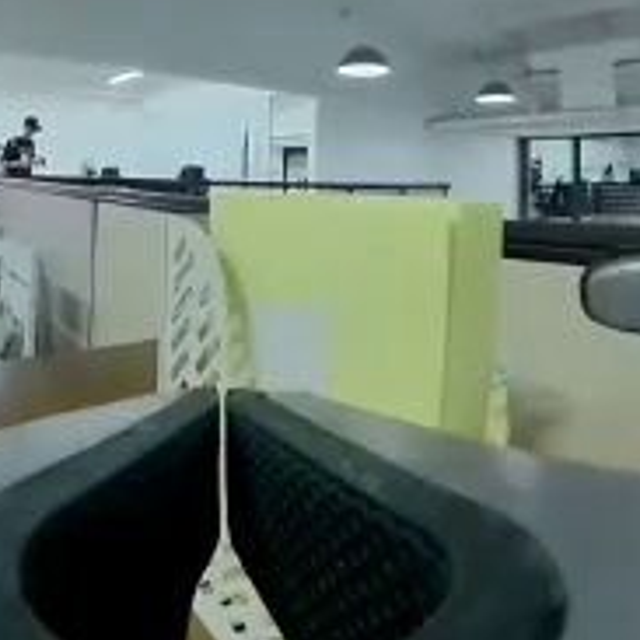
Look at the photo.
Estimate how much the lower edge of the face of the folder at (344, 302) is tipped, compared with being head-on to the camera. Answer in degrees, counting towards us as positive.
-9

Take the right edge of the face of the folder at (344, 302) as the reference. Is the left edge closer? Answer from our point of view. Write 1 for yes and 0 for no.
0

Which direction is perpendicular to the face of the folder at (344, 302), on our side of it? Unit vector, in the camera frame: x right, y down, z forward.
x=-0.75, y=0.13, z=-0.65

